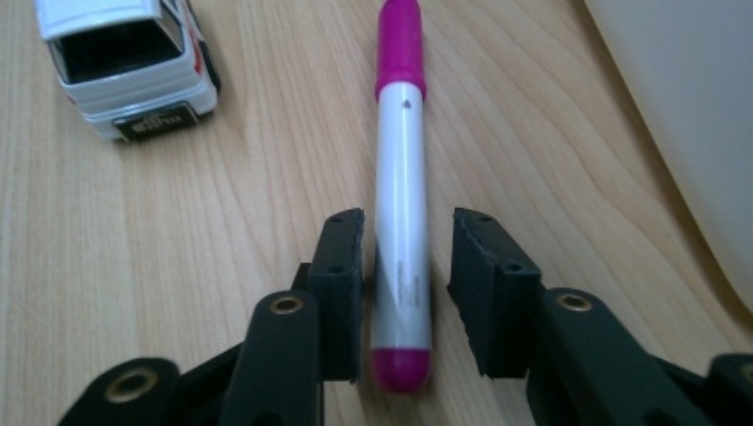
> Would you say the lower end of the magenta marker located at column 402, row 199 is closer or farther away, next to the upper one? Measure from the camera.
closer
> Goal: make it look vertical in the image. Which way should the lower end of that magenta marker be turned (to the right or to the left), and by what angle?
0 degrees
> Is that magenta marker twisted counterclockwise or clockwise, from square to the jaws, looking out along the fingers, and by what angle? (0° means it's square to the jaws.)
1 degree clockwise
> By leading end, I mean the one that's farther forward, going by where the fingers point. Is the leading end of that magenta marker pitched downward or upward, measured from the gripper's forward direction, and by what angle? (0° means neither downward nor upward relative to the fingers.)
49 degrees upward
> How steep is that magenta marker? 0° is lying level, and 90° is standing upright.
2 degrees
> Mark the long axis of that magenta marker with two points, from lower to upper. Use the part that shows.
column 403, row 391 and column 400, row 0
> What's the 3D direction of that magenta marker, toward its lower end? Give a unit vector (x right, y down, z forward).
(-0.02, 0.92, -0.39)
